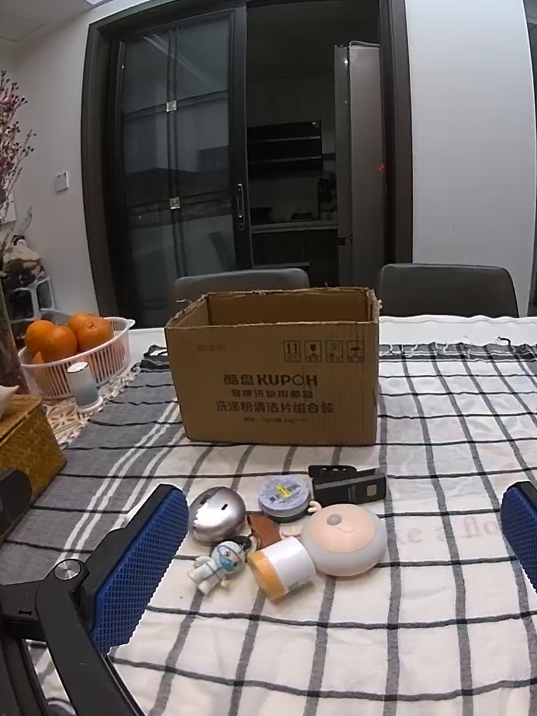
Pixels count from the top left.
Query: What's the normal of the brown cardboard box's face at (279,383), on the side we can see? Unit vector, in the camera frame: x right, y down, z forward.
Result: [-0.21, 0.42, -0.88]
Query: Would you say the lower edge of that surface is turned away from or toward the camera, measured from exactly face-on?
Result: away
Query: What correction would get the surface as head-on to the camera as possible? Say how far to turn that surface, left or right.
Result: turn it right by 12 degrees
